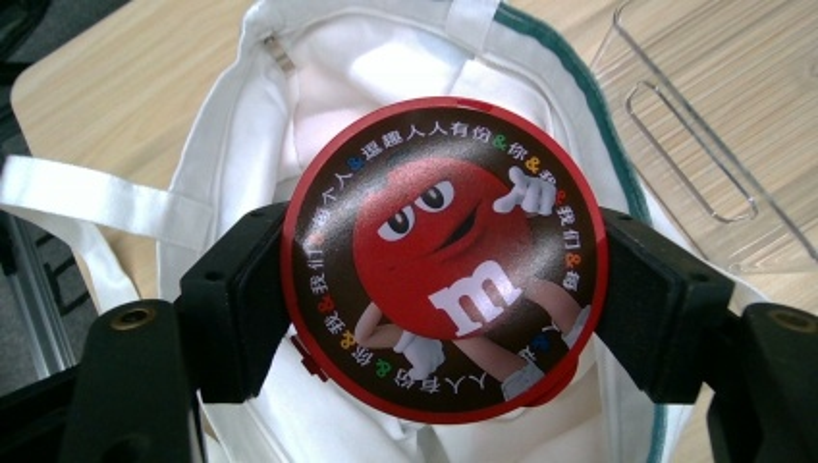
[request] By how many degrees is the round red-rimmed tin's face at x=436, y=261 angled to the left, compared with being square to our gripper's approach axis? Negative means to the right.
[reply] 1
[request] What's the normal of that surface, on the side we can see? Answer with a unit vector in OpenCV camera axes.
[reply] (-0.01, -0.03, -1.00)
